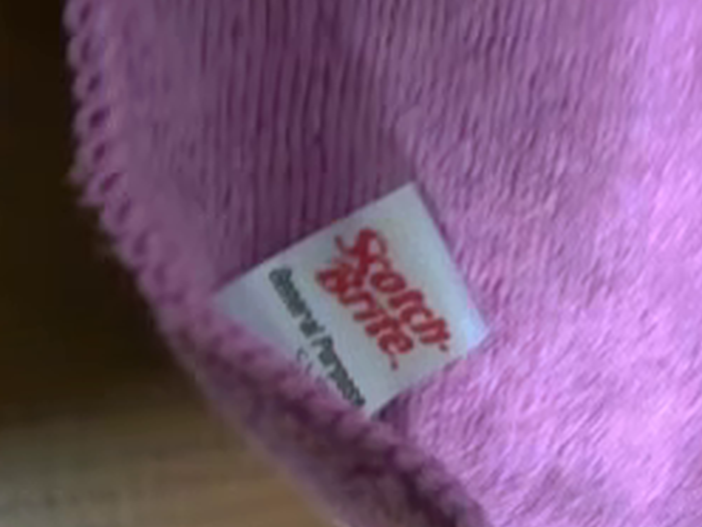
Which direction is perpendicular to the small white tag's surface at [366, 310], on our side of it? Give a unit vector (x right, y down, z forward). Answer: x=0.47, y=0.24, z=-0.85
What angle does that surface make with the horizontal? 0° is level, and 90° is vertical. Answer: 3 deg
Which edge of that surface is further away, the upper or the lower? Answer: lower
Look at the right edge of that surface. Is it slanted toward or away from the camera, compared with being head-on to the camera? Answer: away
